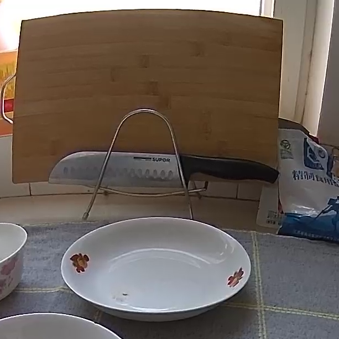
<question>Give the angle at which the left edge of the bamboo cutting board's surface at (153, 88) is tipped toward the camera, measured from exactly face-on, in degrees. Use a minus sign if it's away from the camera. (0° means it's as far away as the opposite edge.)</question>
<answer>-4</answer>
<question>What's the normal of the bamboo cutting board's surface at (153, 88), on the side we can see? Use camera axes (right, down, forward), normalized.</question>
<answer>x=-0.03, y=-0.02, z=-1.00</answer>
